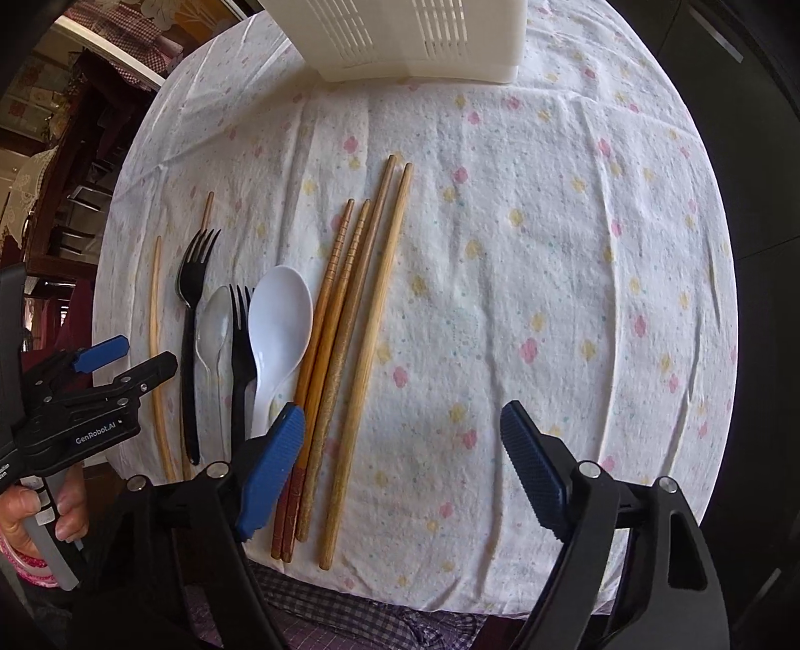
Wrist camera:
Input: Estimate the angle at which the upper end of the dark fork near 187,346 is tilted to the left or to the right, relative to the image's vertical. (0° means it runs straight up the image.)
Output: right by 1 degree
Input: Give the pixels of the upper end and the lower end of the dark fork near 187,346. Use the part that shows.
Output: 200,227 and 194,464
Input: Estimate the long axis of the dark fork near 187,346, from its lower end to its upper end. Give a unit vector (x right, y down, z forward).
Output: x=0.14, y=-0.99, z=-0.07
